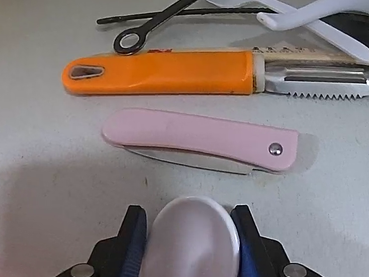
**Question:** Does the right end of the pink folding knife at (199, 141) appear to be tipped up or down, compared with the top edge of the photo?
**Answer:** down

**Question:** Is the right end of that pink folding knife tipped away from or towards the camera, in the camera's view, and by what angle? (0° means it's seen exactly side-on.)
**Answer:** towards by 14°

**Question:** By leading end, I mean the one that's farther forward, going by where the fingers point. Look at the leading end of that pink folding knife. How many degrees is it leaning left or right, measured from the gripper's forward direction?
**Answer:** left by 72°

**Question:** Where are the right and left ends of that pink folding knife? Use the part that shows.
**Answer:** (296, 157) and (102, 125)

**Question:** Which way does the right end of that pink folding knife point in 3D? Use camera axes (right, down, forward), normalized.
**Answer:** [0.95, 0.16, -0.26]

